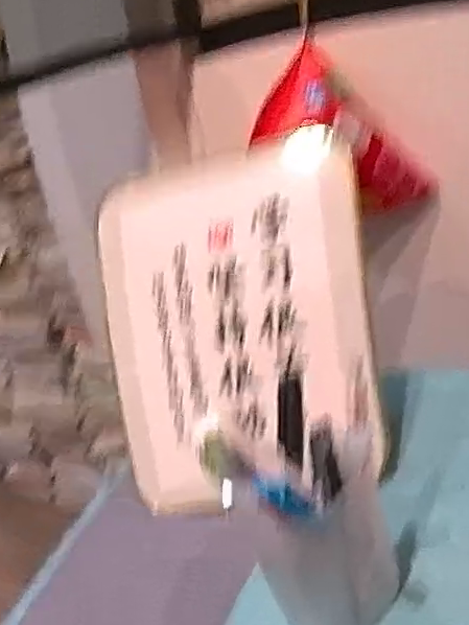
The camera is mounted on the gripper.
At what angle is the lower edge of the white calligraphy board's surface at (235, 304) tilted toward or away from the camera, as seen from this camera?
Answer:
1 degree toward
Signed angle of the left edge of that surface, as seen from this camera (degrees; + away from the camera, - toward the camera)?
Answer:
20
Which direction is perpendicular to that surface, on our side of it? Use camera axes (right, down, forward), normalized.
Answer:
(-0.34, 0.00, -0.94)
